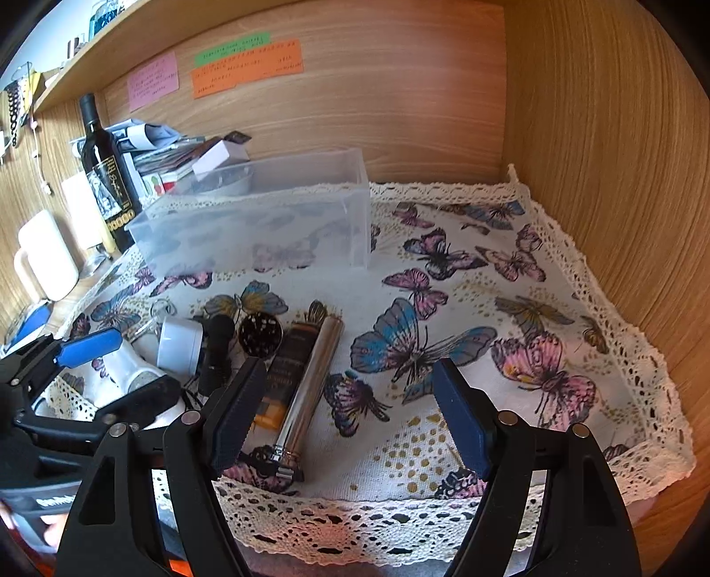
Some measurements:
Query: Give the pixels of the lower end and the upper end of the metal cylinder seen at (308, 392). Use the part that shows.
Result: (281, 465) and (336, 317)
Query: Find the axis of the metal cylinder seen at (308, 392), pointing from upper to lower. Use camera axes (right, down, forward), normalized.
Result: x=-0.22, y=0.62, z=-0.75
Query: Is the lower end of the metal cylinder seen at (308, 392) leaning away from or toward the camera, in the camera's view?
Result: toward
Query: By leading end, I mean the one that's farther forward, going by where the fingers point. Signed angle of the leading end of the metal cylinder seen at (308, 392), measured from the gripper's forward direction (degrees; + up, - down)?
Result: 26
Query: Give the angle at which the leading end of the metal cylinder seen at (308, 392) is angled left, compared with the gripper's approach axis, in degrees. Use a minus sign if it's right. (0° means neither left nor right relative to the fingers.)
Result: -15
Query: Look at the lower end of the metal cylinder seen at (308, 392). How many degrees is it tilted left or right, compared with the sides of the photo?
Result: left by 21 degrees
